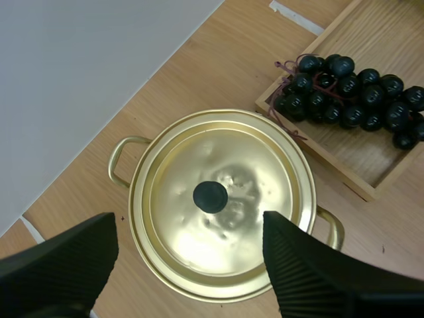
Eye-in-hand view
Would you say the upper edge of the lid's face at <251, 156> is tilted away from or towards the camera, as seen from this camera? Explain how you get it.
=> Normal (right, down, forward): (-0.26, -0.23, -0.94)
Result: away
